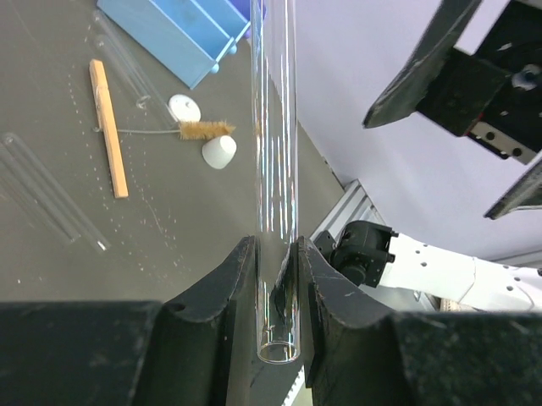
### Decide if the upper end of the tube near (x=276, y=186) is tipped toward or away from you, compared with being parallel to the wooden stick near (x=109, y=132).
toward

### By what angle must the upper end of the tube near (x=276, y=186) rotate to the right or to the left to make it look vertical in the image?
turn it 1 degree right

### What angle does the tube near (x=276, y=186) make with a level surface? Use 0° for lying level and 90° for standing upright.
21 degrees

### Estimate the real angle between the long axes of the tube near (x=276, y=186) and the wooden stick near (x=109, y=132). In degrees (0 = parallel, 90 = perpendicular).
19 degrees

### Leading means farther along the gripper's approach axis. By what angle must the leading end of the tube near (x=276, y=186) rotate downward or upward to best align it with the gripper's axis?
turn it 42 degrees down

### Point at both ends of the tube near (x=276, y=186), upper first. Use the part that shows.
(x=273, y=0) and (x=278, y=363)

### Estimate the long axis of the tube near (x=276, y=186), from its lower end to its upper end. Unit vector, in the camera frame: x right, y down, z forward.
[-0.01, -1.00, -0.03]

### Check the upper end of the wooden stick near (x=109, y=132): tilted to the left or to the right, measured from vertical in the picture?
left

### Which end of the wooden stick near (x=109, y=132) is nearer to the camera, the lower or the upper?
lower

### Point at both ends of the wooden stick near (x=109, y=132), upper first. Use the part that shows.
(x=94, y=59) and (x=123, y=197)

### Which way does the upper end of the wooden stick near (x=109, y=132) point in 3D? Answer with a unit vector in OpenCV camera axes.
[-0.28, -0.95, 0.17]

